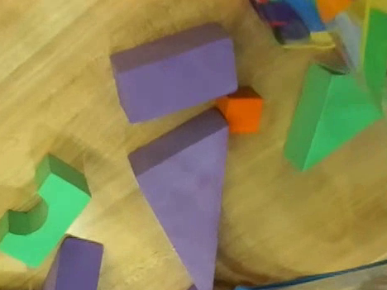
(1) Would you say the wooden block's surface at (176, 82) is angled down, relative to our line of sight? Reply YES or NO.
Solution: YES
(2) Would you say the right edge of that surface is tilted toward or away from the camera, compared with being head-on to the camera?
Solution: away
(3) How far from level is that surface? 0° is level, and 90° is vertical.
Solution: 4 degrees
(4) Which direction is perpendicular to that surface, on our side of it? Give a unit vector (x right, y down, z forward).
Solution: x=0.23, y=0.36, z=-0.90
